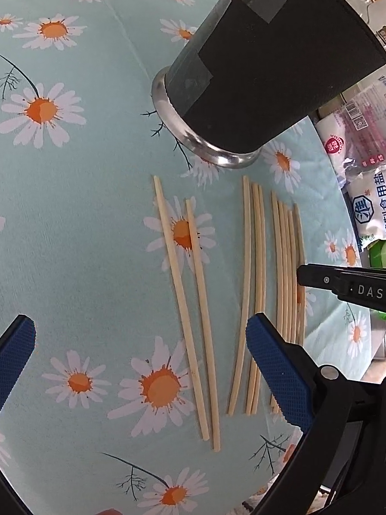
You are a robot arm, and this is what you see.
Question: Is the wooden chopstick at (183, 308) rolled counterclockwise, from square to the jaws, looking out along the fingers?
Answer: yes

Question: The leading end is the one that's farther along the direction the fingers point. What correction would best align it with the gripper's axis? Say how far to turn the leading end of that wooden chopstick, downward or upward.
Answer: turn it downward by 67°

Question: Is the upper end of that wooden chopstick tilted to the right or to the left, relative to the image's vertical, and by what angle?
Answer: to the left by 11°

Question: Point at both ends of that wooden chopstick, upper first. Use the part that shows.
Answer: (154, 175) and (206, 440)

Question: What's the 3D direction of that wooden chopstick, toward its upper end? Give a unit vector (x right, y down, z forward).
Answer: (-0.21, -0.98, 0.04)

